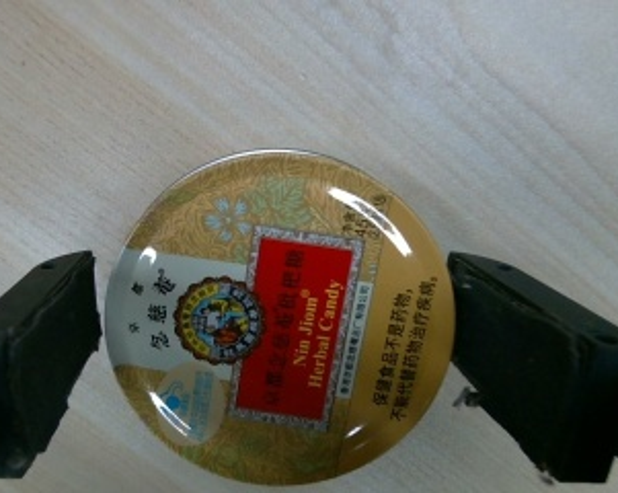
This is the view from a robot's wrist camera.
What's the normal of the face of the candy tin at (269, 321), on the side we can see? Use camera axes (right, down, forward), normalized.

[0.12, 0.17, -0.98]

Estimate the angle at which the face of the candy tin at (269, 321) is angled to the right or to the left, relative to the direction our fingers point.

left by 4 deg

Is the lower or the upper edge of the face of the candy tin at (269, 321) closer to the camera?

upper

